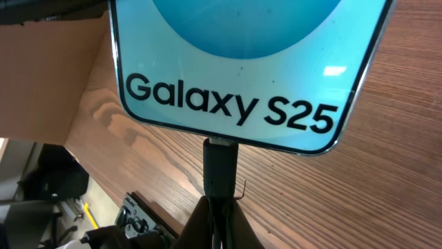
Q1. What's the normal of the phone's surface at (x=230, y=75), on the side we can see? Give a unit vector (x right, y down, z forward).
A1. x=-0.19, y=0.37, z=-0.91

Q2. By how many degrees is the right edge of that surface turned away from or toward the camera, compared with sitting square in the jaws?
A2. Toward the camera by 11 degrees

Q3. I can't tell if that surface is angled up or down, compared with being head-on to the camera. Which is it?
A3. Down

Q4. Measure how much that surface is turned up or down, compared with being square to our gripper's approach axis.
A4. Up by 3 degrees

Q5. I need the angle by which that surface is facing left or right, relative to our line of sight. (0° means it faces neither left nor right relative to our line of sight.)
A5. Left by 9 degrees

